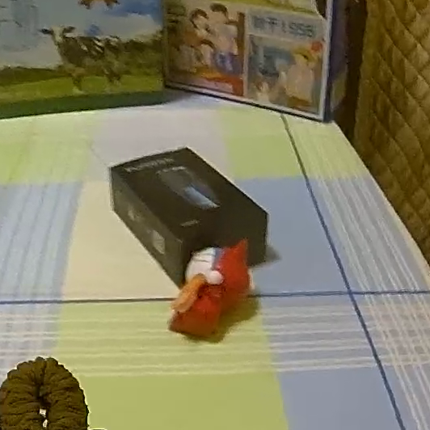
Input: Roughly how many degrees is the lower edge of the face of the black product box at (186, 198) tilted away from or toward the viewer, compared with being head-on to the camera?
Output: toward the viewer by 58 deg
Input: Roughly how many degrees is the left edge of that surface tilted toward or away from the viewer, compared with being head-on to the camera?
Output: toward the viewer by 2 deg
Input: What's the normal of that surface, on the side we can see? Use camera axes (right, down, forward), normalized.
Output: (0.05, -0.83, -0.55)
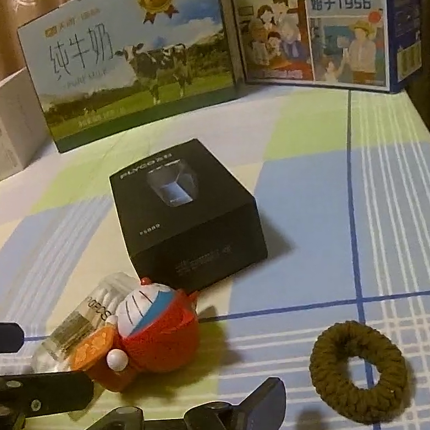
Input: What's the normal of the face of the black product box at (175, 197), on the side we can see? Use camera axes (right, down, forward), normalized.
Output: (-0.28, -0.79, -0.54)
